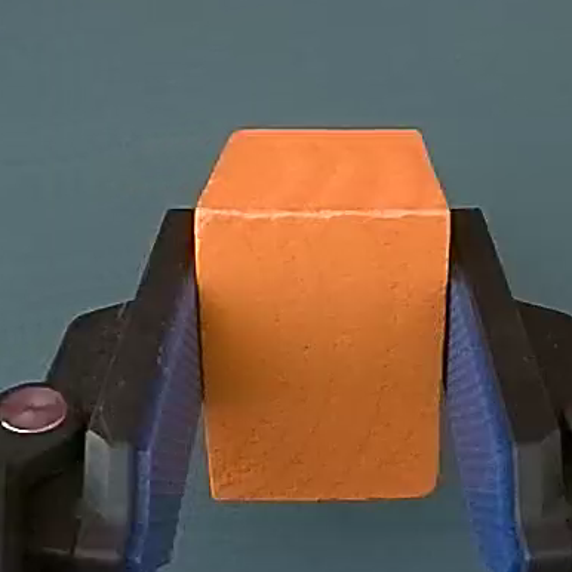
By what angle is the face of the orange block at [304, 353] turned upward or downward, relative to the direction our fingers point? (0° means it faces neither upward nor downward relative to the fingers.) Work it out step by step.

Normal (right, down, forward): x=-0.06, y=0.40, z=-0.91
Fingers: x=0.03, y=-0.55, z=0.84
Result: 10 degrees up

